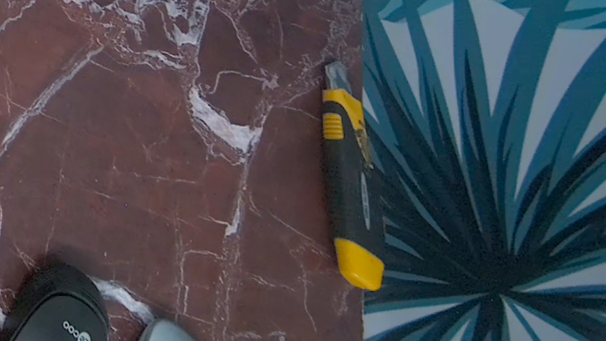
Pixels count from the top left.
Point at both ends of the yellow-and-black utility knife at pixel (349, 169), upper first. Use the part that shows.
(334, 61) and (366, 289)

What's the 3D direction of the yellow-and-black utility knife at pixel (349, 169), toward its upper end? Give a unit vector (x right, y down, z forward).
(0.01, -0.99, 0.12)

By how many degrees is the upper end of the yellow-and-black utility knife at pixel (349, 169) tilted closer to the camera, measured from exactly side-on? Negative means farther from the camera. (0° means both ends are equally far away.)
-7

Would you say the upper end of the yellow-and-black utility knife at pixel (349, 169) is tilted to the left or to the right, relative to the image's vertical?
left

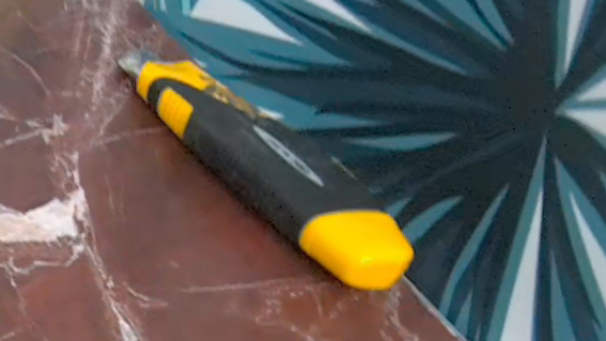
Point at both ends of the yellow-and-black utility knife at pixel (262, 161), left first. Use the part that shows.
(132, 51) and (401, 279)

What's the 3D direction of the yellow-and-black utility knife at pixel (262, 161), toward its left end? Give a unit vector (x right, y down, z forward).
(-0.69, -0.58, 0.44)

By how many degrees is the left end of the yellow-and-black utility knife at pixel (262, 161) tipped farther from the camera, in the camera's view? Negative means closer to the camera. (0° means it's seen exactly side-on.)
30

